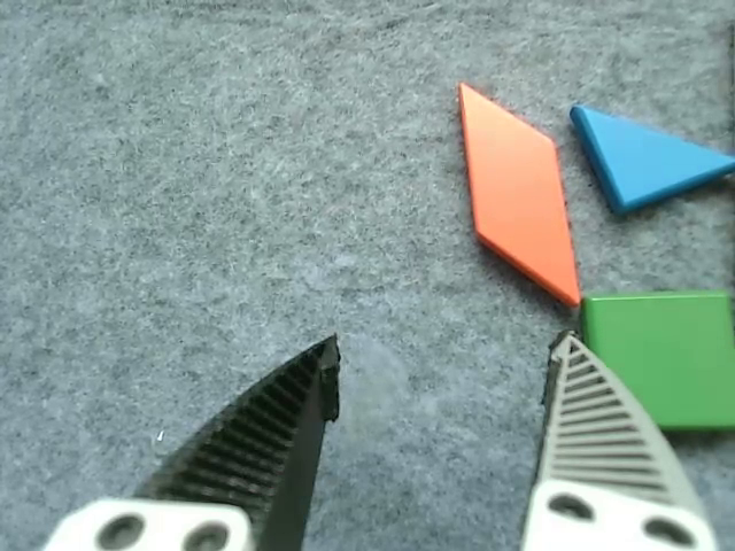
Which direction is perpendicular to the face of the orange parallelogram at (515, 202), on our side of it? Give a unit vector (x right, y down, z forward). x=-0.17, y=-0.20, z=-0.96
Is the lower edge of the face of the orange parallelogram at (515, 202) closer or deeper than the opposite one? closer
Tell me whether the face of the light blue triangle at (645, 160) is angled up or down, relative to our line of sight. up
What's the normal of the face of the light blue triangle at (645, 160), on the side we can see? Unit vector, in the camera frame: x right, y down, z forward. x=-0.18, y=-0.19, z=-0.96
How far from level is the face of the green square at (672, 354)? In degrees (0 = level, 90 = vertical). 0°
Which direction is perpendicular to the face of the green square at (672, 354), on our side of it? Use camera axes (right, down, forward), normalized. x=-0.18, y=-0.20, z=-0.96
